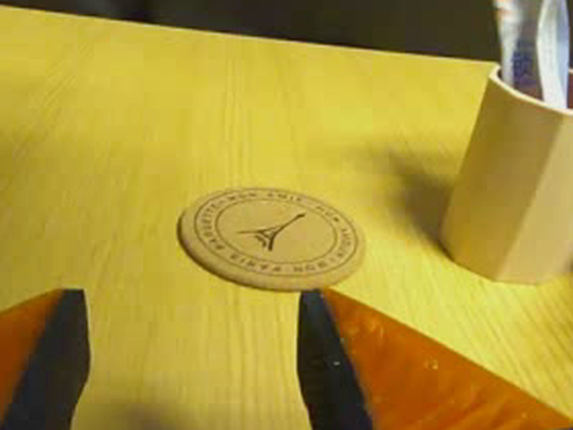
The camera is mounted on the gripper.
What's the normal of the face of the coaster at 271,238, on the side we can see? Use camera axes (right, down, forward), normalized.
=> x=0.17, y=-0.82, z=-0.55
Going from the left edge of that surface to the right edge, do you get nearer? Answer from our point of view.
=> No.
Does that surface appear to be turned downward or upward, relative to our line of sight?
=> Upward.
